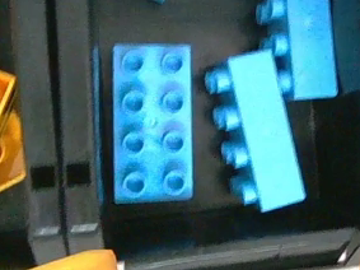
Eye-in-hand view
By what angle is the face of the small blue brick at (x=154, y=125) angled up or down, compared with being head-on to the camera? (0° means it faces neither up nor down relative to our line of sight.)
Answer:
0°.
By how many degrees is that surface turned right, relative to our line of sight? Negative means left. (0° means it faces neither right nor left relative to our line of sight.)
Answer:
1
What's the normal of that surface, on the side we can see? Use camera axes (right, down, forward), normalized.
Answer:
[0.07, 0.02, -1.00]
